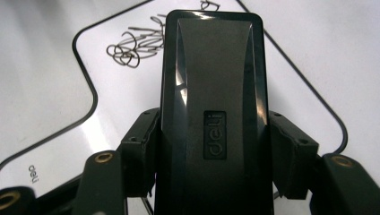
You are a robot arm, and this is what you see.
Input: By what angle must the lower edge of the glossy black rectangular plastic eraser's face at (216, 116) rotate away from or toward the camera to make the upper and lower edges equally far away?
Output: turn it 6° away from the camera
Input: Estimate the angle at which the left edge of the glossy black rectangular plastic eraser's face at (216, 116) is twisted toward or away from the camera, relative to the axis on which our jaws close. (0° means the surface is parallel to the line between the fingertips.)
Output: 1° away
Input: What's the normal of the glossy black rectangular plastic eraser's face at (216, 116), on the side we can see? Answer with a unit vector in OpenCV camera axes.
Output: [-0.01, -0.16, -0.99]
